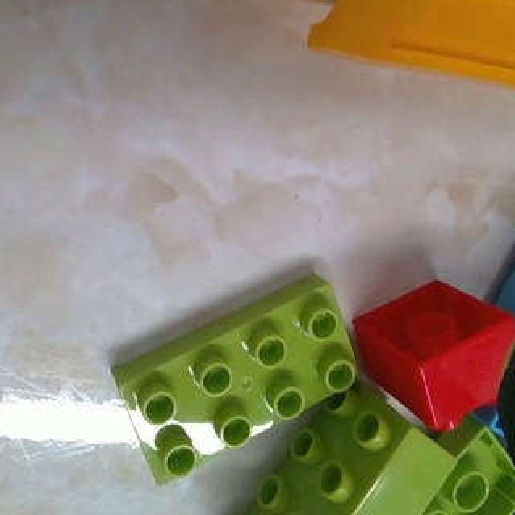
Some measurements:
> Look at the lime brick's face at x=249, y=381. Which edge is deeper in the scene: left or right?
the right edge
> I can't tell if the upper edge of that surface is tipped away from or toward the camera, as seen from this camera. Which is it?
toward the camera
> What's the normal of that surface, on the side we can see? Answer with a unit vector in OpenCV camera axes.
(0.36, 0.19, -0.91)
